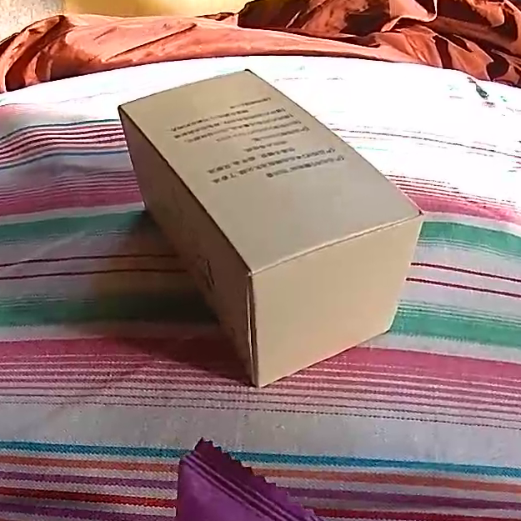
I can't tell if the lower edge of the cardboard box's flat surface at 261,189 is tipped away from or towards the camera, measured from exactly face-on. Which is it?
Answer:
Towards
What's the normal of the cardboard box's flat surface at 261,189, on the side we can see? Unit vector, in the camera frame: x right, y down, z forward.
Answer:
x=-0.01, y=-0.70, z=-0.72
